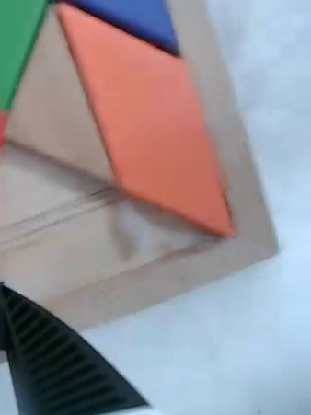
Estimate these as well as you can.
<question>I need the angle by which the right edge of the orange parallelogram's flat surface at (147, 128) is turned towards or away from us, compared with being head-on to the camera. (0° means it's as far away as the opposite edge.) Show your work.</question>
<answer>Normal (right, down, forward): (0.34, 0.19, -0.92)
Result: 19° away</answer>
